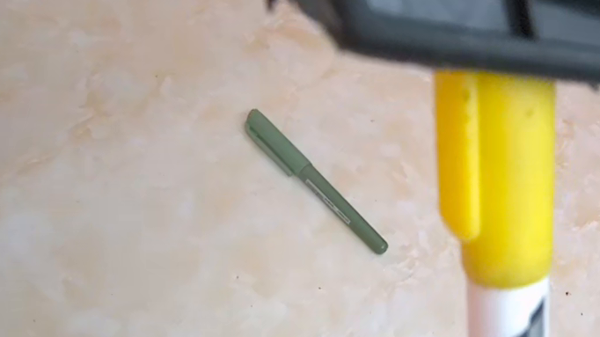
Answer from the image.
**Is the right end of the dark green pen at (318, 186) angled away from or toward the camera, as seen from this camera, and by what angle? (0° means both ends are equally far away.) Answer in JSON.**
{"direction": "toward", "degrees": 19}

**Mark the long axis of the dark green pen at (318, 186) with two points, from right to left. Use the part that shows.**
(386, 250) and (245, 116)

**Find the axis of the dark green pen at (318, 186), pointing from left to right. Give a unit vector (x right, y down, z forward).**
[0.68, 0.64, -0.35]

